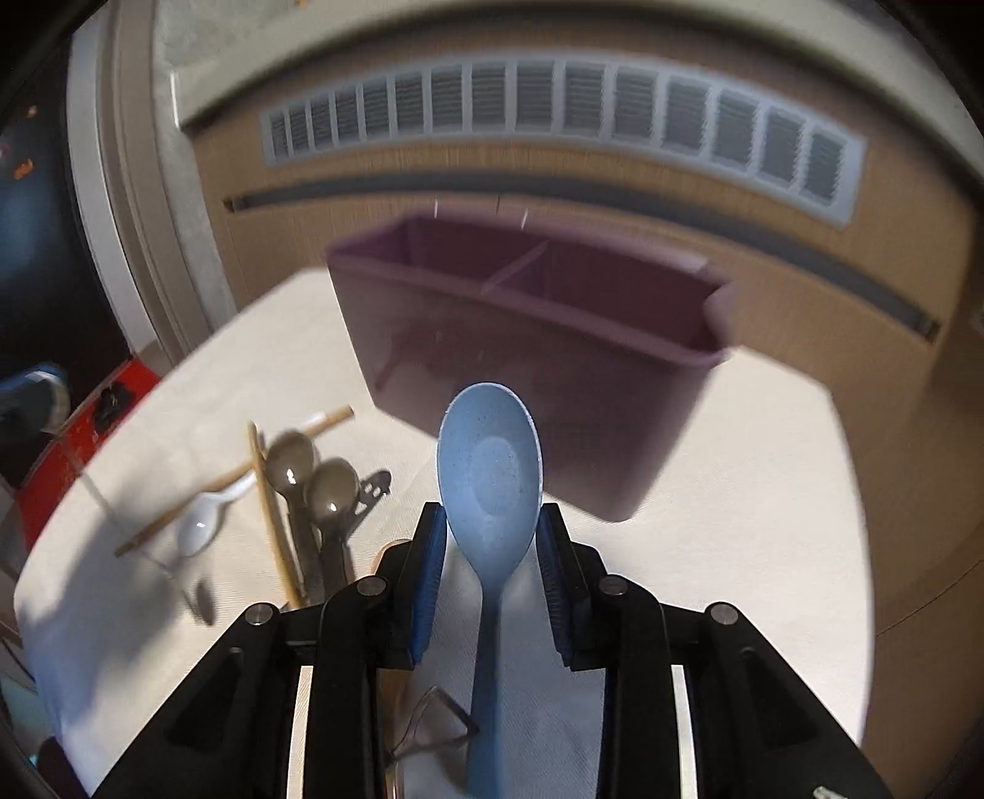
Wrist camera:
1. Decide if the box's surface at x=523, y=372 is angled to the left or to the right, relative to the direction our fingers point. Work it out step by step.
Normal (right, down, forward): x=-0.53, y=0.61, z=-0.60
Fingers: x=-0.01, y=-0.21, z=0.98
Result: Left
